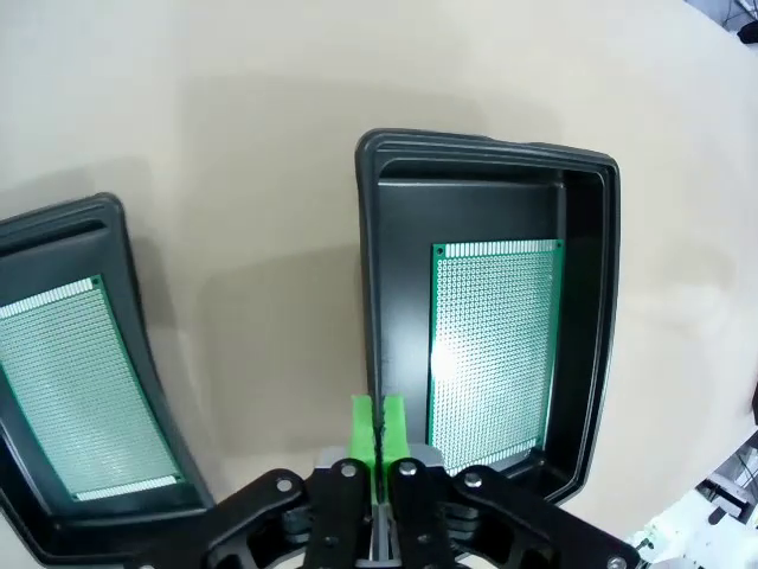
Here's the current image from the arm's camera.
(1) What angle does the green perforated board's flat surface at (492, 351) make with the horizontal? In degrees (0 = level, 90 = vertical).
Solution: 1 degree
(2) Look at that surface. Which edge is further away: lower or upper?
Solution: The lower edge
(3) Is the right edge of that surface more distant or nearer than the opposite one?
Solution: More distant
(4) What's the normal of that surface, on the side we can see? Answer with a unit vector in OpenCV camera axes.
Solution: (0.33, 0.22, -0.92)
